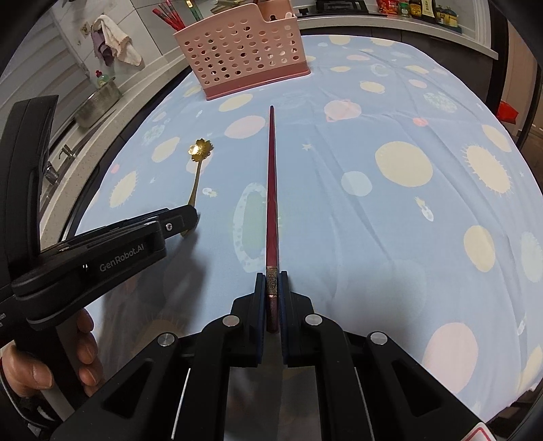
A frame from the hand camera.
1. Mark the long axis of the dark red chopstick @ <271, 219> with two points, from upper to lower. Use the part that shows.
<272, 106> and <272, 332>
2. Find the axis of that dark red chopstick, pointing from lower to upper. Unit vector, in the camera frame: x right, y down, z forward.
[0.00, -0.85, 0.53]
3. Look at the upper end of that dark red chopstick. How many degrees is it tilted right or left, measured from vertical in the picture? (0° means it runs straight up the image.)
0 deg
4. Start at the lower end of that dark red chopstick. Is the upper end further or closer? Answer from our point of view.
Further
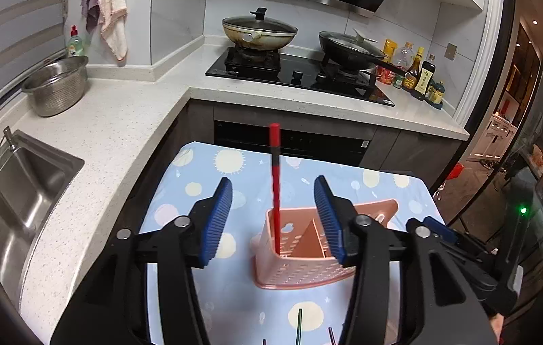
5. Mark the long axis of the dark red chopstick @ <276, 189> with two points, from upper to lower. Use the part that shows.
<274, 123> and <277, 254>
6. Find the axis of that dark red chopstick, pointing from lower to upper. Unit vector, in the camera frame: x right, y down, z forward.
[-0.03, -0.88, -0.48]
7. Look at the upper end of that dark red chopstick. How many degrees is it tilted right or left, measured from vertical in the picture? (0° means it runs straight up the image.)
Left by 1 deg
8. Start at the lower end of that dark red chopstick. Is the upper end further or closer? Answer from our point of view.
Closer
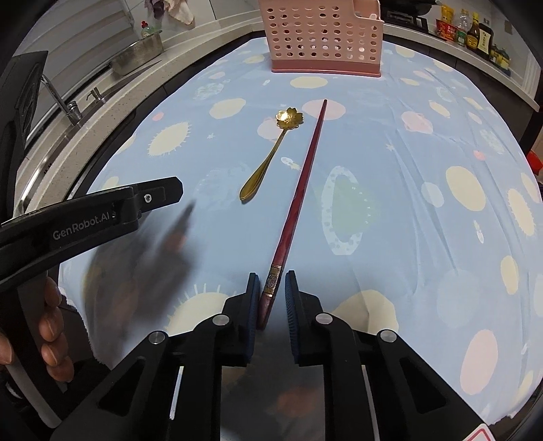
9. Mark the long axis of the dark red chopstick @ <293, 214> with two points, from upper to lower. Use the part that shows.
<326, 99> and <257, 328>
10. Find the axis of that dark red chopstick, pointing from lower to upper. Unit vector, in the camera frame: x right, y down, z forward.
[0.30, -0.85, 0.44]
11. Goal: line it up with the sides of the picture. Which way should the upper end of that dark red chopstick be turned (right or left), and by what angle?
Turn it left by 17 deg
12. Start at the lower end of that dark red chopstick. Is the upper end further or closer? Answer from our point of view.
Further
